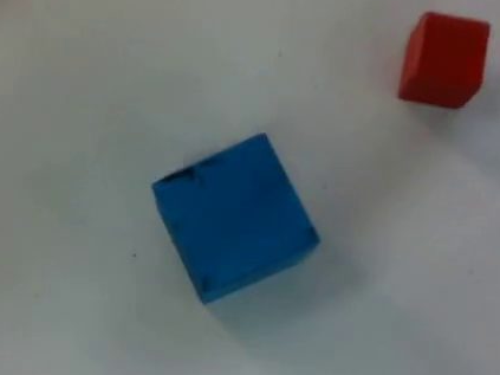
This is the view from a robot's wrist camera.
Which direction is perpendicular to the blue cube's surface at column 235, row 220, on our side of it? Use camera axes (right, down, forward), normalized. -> (0.09, -0.28, -0.95)
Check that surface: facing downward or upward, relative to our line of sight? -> Up.
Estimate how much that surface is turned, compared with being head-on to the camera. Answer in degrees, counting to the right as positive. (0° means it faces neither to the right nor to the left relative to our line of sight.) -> 5
